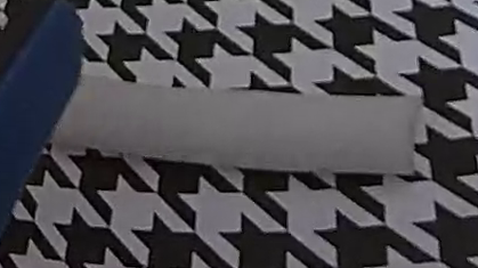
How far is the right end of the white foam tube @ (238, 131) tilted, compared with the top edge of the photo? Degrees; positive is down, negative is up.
5
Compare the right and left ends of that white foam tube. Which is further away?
the left end
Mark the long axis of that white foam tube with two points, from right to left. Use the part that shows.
(421, 138) and (56, 108)
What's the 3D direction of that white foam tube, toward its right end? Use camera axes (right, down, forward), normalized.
x=0.94, y=0.07, z=-0.35
